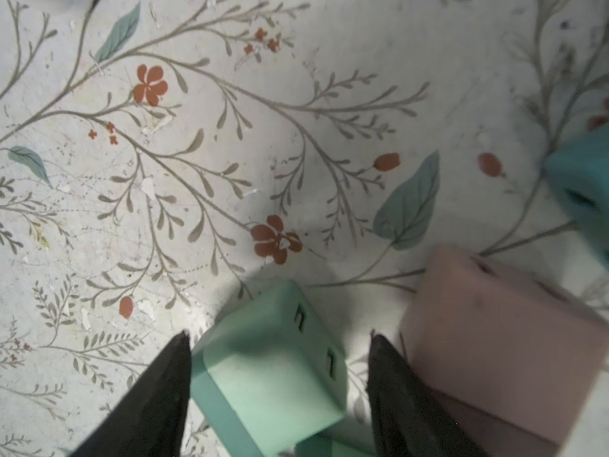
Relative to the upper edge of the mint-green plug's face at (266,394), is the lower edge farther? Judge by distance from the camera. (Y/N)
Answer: Y
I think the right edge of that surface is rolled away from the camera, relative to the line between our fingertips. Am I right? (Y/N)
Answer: N
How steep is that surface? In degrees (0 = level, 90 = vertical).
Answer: 6°.
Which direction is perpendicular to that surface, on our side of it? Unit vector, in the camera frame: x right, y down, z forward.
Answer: x=-0.06, y=0.32, z=-0.95
